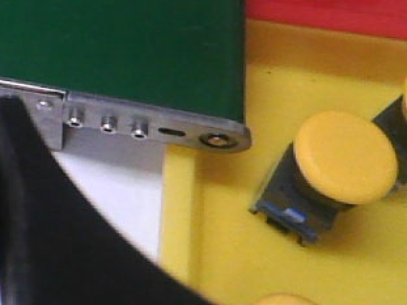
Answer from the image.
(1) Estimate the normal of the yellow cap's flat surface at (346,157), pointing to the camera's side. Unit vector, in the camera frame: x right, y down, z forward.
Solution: (0.21, -0.31, -0.93)
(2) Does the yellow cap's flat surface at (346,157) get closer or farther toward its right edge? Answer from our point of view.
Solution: farther
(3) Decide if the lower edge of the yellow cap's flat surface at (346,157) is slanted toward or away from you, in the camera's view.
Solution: toward
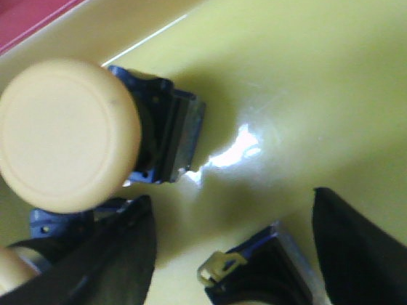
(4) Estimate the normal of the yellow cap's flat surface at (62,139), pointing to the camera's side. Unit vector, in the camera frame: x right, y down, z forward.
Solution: (-0.22, 0.10, -0.97)
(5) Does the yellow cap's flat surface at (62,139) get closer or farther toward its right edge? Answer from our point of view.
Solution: closer
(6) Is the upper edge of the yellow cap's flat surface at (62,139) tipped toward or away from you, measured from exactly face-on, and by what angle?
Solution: 4 degrees toward
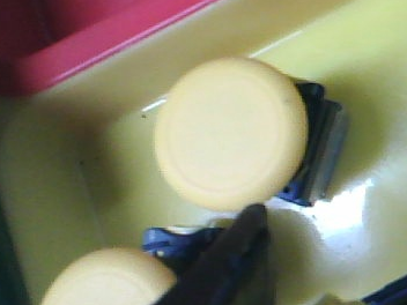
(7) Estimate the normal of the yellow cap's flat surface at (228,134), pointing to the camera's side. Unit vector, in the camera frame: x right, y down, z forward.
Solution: (-0.37, -0.06, -0.93)
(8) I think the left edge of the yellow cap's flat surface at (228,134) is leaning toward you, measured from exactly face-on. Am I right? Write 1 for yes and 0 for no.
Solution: 0
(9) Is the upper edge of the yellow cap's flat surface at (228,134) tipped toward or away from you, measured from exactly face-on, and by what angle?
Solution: 5 degrees away
